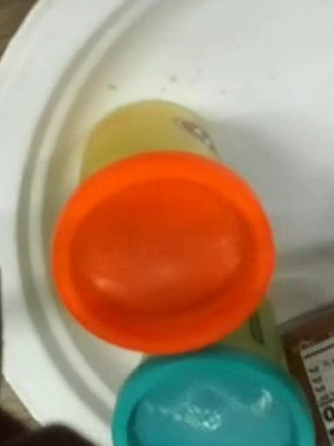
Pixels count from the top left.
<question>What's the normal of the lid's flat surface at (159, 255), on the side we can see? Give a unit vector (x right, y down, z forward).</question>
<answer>[0.04, 0.46, -0.89]</answer>
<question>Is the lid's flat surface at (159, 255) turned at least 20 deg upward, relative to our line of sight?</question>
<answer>no</answer>
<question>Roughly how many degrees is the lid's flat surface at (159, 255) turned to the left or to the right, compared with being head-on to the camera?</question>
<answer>2 deg to the right</answer>
